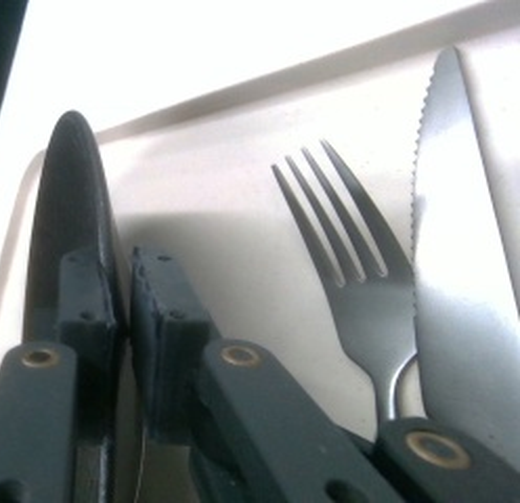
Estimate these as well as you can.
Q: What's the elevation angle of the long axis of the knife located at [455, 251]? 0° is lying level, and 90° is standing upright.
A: 1 degree.
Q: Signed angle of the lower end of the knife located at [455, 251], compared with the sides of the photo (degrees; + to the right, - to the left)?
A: 4
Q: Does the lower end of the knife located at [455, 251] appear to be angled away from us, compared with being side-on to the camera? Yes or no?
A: No.
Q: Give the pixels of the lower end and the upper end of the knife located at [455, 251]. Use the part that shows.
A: [471, 459] and [441, 50]
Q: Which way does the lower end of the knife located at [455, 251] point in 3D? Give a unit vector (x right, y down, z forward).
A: x=-0.04, y=0.96, z=-0.28
